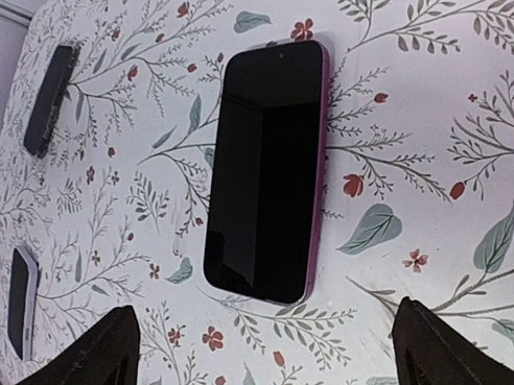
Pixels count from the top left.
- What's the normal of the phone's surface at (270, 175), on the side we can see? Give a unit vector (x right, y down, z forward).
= (-0.57, -0.08, -0.82)
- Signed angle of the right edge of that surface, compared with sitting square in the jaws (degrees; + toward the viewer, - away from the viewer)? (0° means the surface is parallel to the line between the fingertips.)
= 33
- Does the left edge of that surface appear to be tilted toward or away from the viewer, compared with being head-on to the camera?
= away
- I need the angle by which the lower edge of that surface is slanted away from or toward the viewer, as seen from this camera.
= toward by 8°
